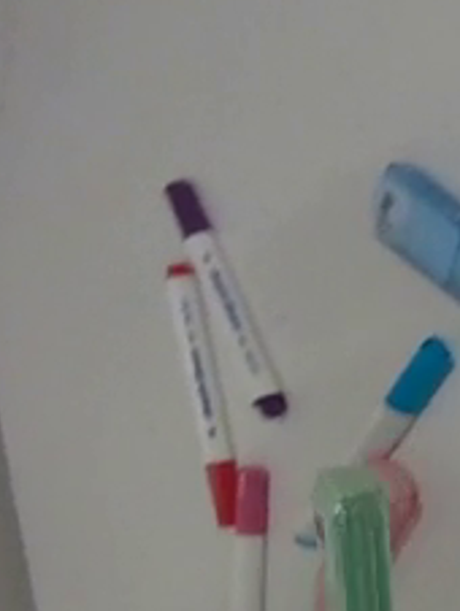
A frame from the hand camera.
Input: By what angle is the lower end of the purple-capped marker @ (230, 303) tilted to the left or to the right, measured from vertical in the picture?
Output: Right by 25°
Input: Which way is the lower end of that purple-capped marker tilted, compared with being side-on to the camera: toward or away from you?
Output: Toward
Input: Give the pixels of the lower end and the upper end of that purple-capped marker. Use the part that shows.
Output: (282, 415) and (173, 181)
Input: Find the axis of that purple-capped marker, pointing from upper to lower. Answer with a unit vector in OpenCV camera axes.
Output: (0.32, 0.74, -0.59)
